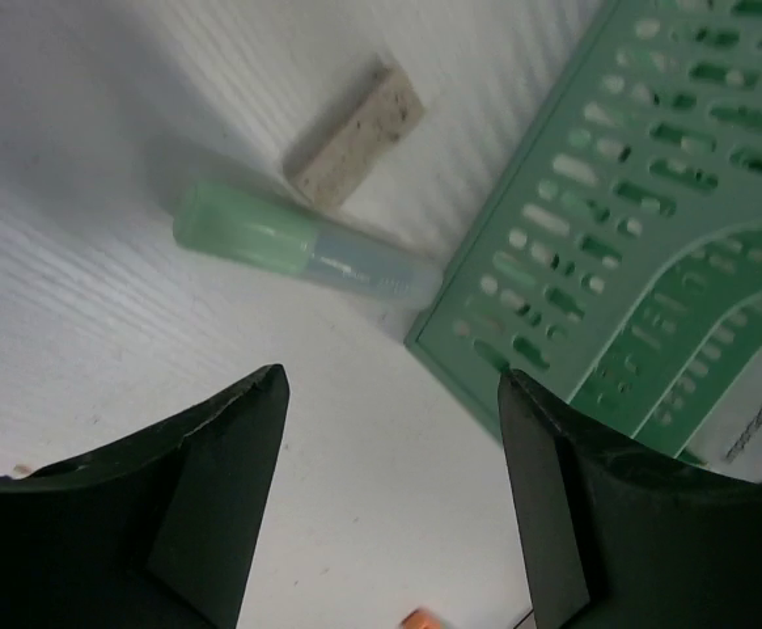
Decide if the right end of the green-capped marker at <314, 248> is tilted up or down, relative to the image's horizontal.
down
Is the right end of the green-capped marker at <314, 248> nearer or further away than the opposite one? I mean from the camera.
further away
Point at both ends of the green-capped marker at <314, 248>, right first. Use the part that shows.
<438, 289> and <178, 203>
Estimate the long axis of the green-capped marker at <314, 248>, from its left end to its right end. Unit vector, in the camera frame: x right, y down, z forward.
(0.72, 0.18, 0.67)
